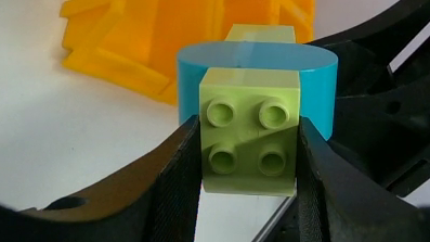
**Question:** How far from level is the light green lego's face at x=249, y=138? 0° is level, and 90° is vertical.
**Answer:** 64°.

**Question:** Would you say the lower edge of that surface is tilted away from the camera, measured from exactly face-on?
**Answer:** Yes.

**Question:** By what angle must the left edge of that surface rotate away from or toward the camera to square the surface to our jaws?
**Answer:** 0°.

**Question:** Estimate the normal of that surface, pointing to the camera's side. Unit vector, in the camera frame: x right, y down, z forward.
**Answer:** [-0.12, 0.43, -0.89]

